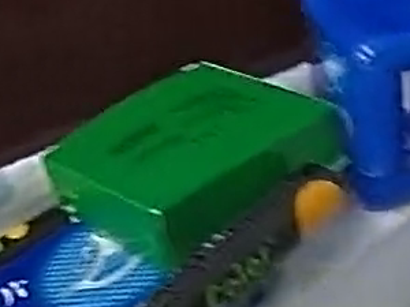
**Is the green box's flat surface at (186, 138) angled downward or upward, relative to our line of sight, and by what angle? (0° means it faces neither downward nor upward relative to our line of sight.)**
Up by 59 degrees.

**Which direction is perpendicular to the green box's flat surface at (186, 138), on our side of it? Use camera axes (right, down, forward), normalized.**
[-0.19, -0.84, -0.52]

